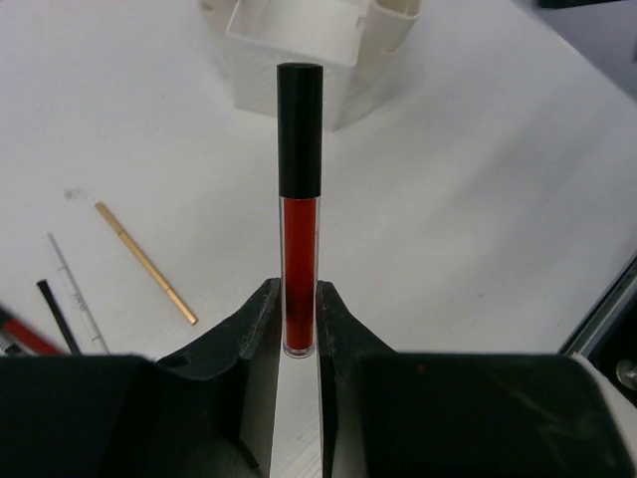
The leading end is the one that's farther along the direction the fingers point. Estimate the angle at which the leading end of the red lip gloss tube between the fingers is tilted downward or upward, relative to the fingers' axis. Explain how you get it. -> Ends: upper [301, 63]; lower [297, 358]
Axis, lower to upper (right, down, forward): x=0.03, y=-0.90, z=-0.43
Fingers: x=0.00, y=-0.76, z=0.65
Result: 66 degrees up.
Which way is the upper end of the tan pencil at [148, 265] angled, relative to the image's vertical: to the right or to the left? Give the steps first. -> Ends: upper [97, 202]; lower [196, 323]
Result: Left.
